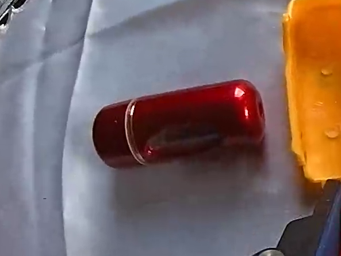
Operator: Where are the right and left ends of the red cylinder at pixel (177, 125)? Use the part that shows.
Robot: (263, 107) and (93, 144)
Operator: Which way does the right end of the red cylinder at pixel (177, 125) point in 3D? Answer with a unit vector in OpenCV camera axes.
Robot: x=0.88, y=-0.18, z=-0.44
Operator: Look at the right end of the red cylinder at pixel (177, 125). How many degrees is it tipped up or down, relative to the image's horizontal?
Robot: Up by 12 degrees
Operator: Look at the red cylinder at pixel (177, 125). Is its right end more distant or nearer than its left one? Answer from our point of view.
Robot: Nearer
